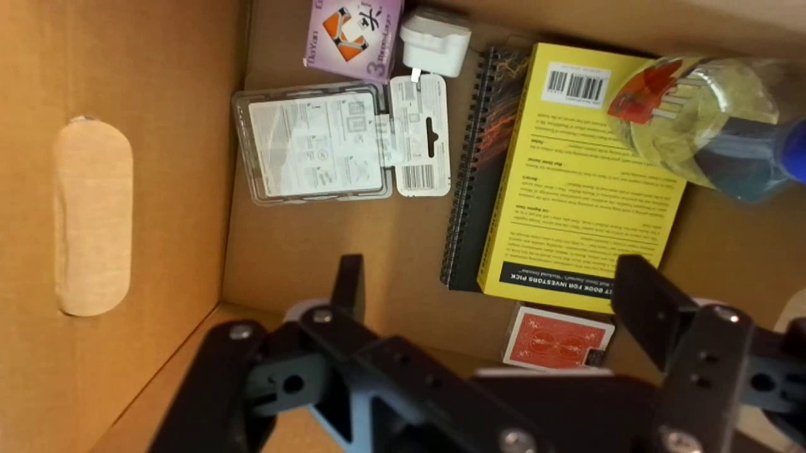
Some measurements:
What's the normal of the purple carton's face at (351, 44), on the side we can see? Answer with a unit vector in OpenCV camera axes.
[-0.03, 0.32, -0.95]
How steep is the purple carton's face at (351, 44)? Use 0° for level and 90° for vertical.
3 deg.
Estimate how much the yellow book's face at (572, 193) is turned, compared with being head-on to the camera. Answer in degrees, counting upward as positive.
-15
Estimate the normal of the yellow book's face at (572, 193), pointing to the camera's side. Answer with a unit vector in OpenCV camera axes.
[-0.06, 0.32, -0.95]
